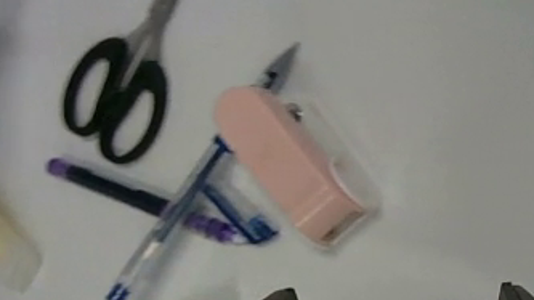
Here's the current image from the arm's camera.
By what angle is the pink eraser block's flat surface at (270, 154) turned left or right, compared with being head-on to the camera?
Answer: 28 deg left
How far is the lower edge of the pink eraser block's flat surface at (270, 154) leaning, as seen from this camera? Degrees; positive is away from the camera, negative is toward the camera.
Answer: 4
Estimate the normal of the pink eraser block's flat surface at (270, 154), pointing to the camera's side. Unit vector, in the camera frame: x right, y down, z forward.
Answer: [-0.48, 0.05, -0.88]
